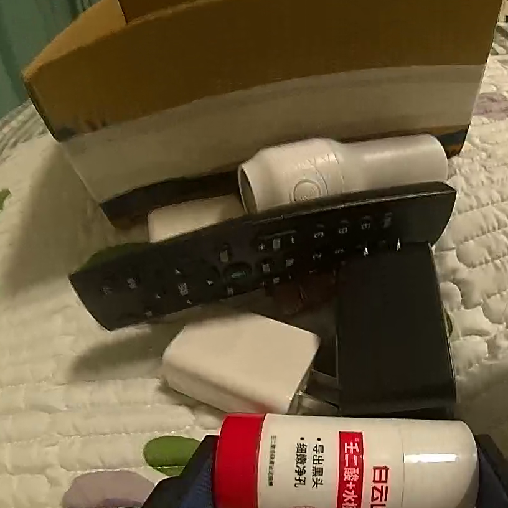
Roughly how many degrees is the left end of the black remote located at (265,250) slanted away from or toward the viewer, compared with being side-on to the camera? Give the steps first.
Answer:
Ends: left (79,312); right (458,207)
Axis, right to left (right, down, forward): x=-0.96, y=0.26, z=-0.01
Result: 3 degrees toward
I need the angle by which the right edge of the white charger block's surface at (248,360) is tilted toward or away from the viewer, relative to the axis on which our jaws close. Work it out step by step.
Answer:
Normal (right, down, forward): x=-0.04, y=-0.78, z=-0.62
Line between the fingertips: x=0.97, y=-0.02, z=-0.22
Result: 7 degrees away
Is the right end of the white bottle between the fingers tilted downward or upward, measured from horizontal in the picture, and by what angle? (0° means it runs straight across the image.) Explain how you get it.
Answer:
Ends: right (477,474); left (213,466)
Result: 2 degrees down
